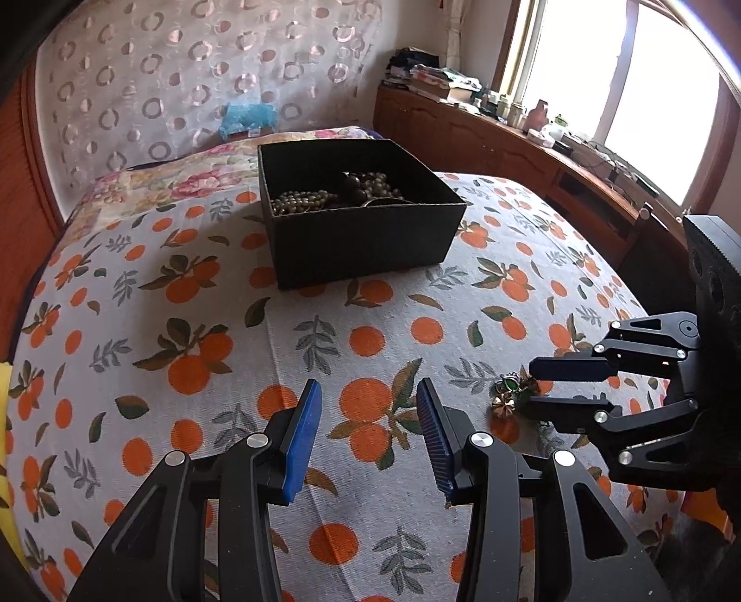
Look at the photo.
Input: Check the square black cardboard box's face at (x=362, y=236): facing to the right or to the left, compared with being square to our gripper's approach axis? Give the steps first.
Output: Normal (right, down, forward): [0.36, 0.75, -0.55]
Fingers: [-0.01, -0.22, 0.98]
Result: Right
